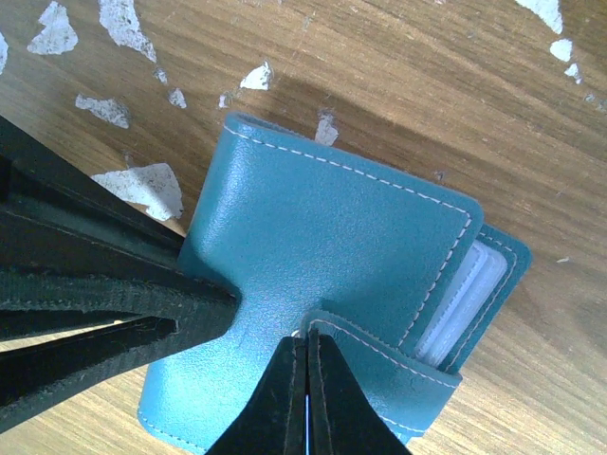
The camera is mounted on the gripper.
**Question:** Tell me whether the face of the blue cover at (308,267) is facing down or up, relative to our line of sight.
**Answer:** down

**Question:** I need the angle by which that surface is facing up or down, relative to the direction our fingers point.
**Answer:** 8 degrees up

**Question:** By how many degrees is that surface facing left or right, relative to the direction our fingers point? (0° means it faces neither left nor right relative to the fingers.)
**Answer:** 9 degrees left

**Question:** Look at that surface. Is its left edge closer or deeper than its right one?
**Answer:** deeper

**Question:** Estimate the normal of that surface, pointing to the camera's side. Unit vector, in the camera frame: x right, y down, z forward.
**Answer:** [-0.17, 0.31, -0.94]

